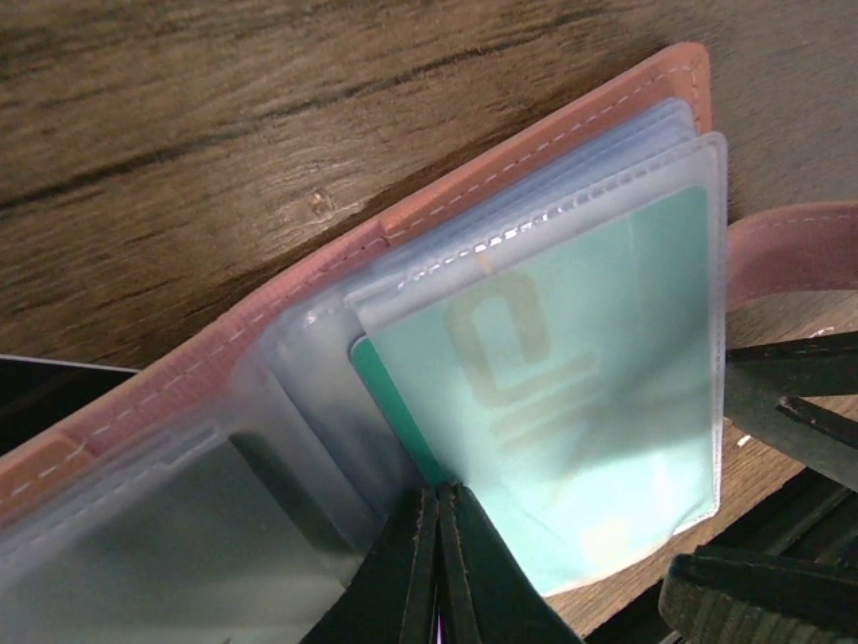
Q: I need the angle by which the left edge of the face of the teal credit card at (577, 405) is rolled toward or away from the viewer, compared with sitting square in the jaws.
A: 17° toward.
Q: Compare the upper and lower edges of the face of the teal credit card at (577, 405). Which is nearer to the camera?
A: Upper.
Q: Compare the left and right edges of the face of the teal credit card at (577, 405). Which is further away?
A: Right.
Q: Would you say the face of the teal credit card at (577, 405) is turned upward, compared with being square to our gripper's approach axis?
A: No.
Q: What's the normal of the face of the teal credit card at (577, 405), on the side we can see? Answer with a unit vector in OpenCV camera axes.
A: x=0.29, y=0.51, z=-0.81
